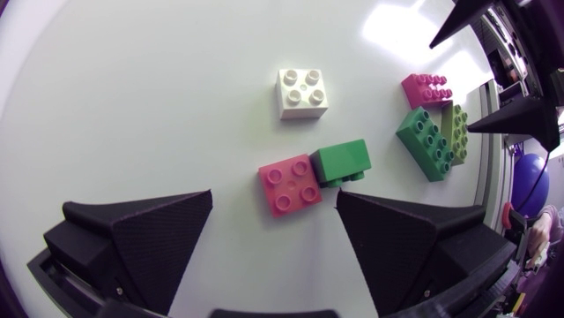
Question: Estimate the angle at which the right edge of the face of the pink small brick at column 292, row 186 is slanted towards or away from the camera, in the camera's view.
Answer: away by 10°

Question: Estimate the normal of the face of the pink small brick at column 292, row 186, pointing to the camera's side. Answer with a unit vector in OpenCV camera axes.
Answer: [0.13, -0.11, -0.99]

